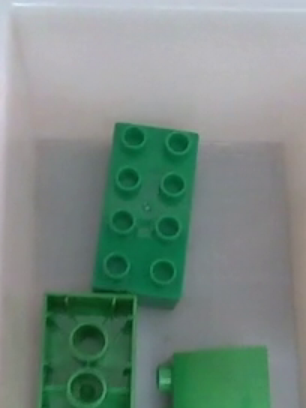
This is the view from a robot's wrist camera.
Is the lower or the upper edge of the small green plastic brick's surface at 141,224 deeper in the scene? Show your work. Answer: Normal (right, down, forward): [0.14, -0.33, -0.94]
Result: The upper edge.
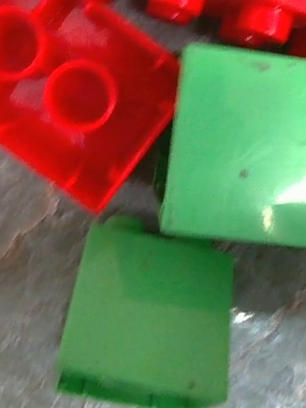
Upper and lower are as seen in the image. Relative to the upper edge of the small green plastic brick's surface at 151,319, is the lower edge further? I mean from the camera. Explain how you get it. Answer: Normal (right, down, forward): [0.17, -0.38, -0.91]
Result: No.
